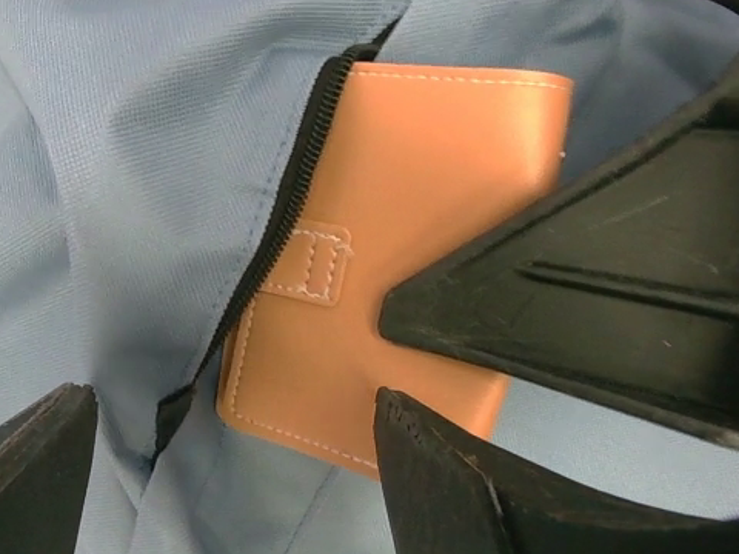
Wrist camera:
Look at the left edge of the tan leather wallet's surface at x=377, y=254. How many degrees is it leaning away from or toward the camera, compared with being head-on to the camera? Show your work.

Normal (right, down, forward): x=-0.28, y=0.02, z=-0.96
Result: 16° away.

